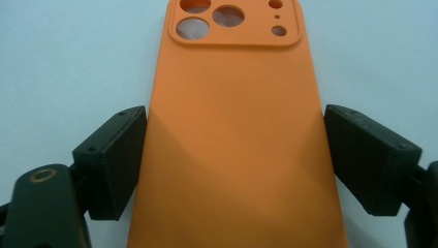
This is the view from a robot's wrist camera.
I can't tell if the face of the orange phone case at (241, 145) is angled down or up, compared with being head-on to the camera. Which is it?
Up.
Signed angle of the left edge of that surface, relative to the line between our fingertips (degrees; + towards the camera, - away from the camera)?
0
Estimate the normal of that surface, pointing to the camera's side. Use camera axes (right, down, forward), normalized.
[0.01, -0.41, -0.91]
